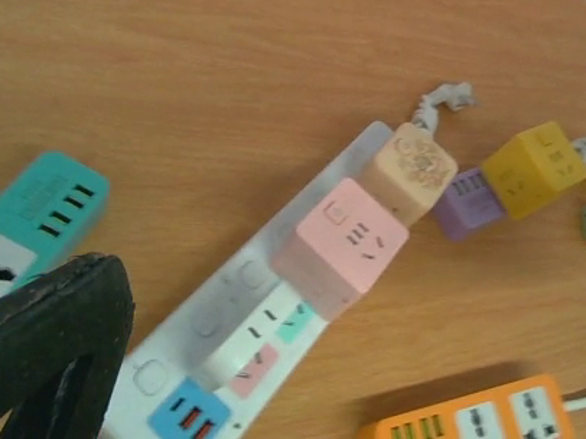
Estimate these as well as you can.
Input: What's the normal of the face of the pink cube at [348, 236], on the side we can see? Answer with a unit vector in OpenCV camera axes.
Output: (0.31, -0.40, -0.86)
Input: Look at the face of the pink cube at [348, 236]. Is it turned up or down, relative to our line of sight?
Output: up
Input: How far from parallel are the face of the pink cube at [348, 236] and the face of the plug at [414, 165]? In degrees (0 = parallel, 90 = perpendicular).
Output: 2 deg
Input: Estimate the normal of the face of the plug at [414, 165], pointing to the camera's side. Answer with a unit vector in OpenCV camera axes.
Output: (0.31, -0.37, -0.88)
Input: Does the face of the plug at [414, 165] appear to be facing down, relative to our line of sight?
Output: no
